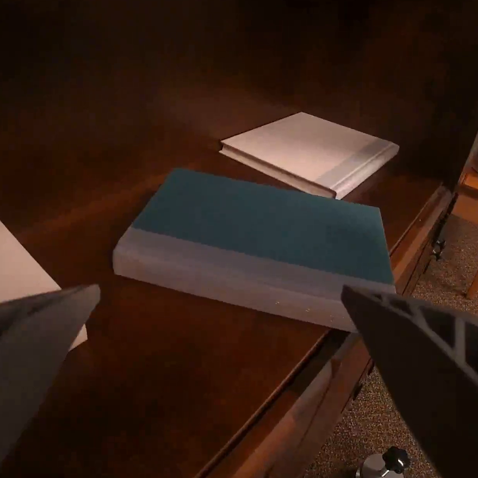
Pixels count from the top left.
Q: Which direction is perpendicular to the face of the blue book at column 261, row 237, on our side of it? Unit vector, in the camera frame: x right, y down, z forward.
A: x=0.11, y=-0.77, z=-0.62
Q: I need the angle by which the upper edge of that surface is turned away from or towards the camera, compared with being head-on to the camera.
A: 52 degrees away from the camera
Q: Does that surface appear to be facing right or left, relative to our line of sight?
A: Right
